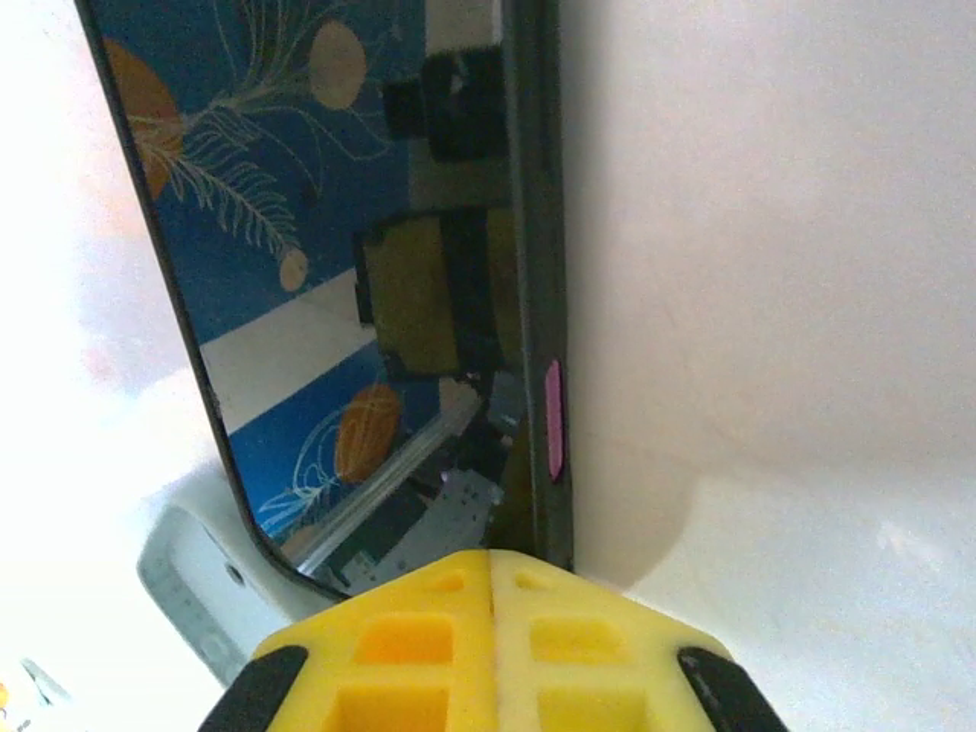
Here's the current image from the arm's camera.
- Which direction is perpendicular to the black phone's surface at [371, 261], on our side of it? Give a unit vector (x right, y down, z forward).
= x=-0.48, y=0.35, z=-0.80
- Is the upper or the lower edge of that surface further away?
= lower
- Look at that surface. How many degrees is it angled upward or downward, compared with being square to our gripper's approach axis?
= up by 3 deg
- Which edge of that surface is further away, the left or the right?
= left
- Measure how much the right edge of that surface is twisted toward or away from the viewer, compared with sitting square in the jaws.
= toward by 29 deg
